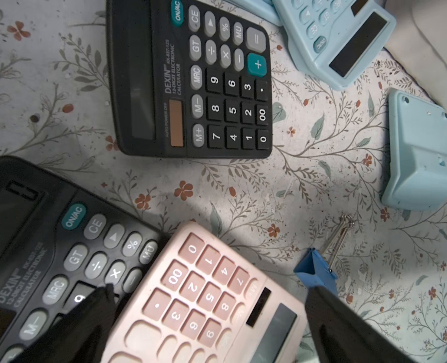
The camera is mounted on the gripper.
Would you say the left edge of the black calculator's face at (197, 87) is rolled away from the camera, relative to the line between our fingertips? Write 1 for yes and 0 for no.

0

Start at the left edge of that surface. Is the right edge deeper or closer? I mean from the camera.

deeper

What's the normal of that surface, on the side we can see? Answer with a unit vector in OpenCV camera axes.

[0.52, 0.01, -0.86]

